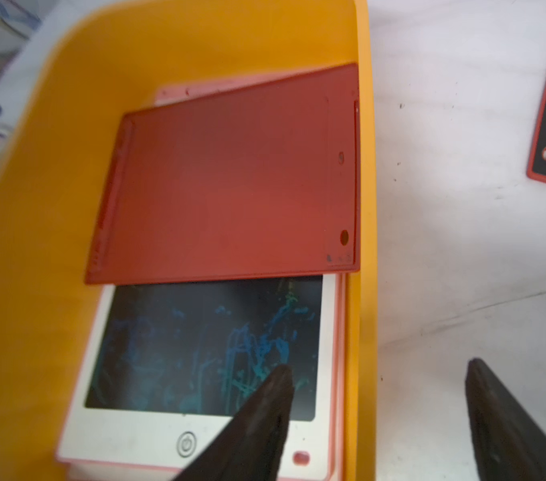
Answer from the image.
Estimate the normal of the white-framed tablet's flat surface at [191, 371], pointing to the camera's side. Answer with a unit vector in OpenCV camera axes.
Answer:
x=-0.49, y=-0.24, z=-0.84
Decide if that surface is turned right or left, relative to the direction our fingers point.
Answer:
left
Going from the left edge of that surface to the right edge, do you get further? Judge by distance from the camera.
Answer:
nope
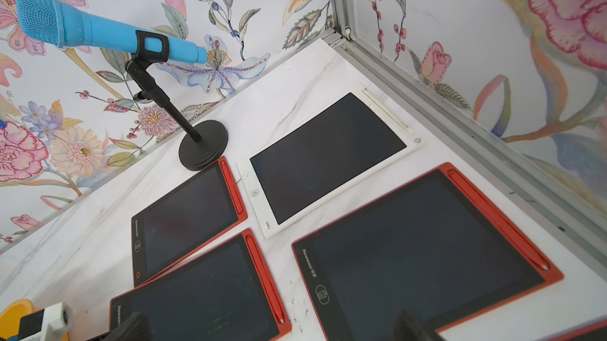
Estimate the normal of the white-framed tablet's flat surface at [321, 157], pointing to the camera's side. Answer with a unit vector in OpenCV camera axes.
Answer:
x=-0.26, y=-0.55, z=-0.80
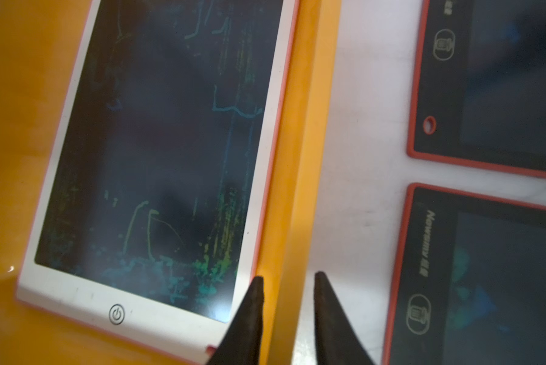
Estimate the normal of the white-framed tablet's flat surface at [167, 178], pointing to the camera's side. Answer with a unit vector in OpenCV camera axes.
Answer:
x=-0.18, y=-0.06, z=-0.98
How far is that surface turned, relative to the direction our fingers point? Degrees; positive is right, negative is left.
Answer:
-8
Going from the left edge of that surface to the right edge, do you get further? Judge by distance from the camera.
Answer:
nope
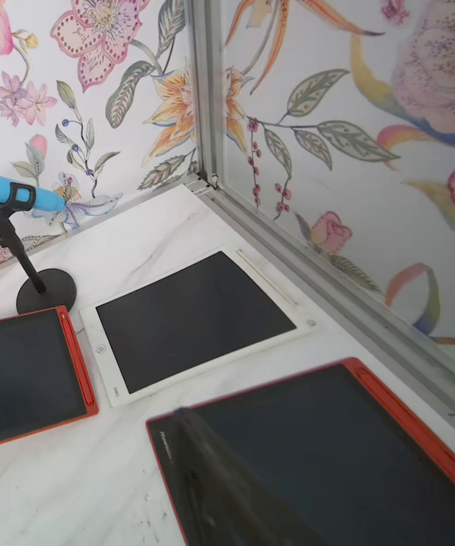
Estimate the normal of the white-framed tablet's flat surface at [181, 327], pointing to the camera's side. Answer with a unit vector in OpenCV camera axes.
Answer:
x=0.00, y=-0.66, z=-0.75
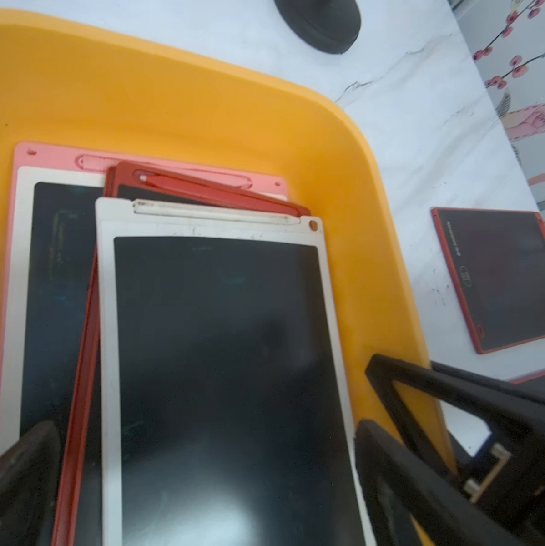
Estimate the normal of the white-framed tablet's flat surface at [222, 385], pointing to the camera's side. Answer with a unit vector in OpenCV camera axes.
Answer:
x=0.54, y=-0.23, z=-0.81
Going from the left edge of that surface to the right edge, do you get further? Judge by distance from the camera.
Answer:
yep
